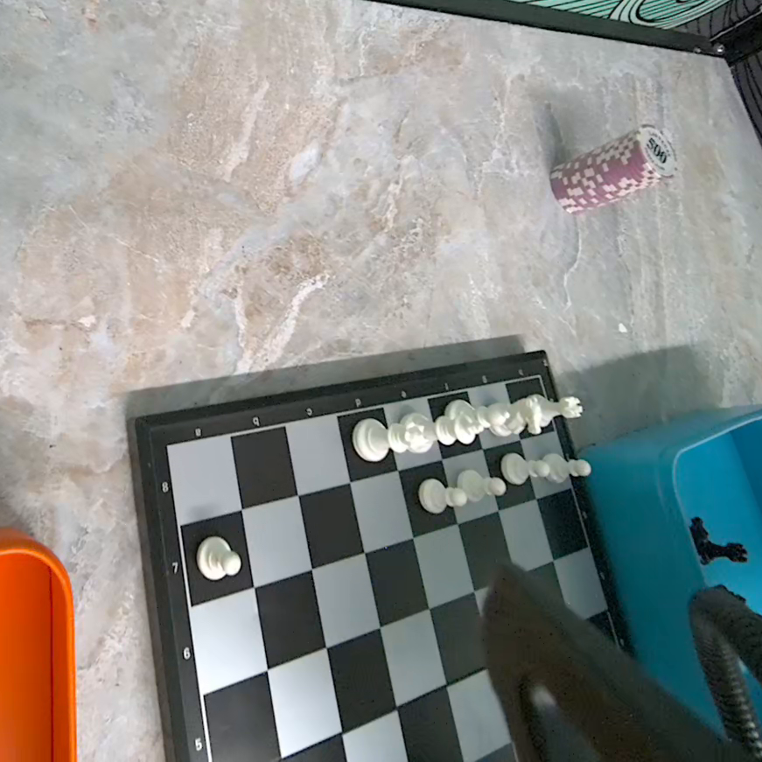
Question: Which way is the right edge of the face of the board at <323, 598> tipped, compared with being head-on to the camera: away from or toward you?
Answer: away

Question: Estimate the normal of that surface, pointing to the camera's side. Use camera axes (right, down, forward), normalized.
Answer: x=0.62, y=-0.15, z=-0.77

